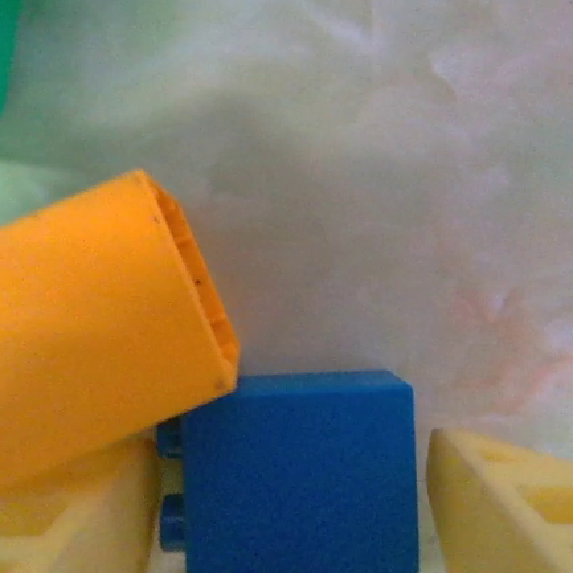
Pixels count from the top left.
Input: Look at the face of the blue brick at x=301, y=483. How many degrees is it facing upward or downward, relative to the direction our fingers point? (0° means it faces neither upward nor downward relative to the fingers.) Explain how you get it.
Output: Normal (right, down, forward): [0.04, 0.02, -1.00]
Fingers: [-0.01, -0.47, 0.88]
Result: up by 27°
